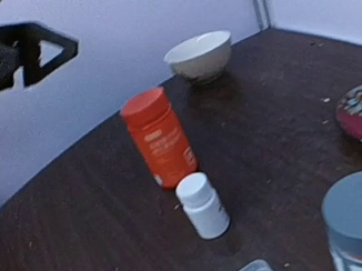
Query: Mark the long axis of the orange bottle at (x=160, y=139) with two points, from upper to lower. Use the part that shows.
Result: (x=139, y=94) and (x=181, y=183)
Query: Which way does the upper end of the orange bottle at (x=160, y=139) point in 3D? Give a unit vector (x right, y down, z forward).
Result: [-0.37, -0.81, -0.44]
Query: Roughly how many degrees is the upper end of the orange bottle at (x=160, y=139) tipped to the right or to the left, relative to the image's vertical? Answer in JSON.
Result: {"direction": "left", "degrees": 25}
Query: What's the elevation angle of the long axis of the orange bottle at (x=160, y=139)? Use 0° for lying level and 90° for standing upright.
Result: 88°
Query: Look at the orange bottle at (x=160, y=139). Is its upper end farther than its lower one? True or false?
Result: false
